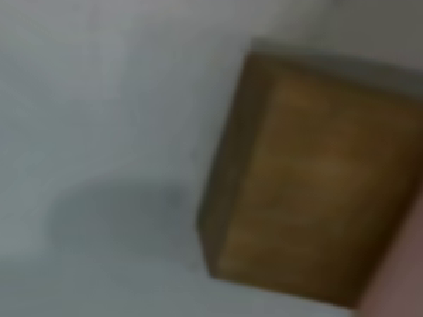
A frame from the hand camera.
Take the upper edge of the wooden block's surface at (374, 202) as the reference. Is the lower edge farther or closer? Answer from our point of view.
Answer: farther
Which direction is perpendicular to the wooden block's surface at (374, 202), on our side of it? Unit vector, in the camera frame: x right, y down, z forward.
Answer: [-0.02, 0.17, -0.99]
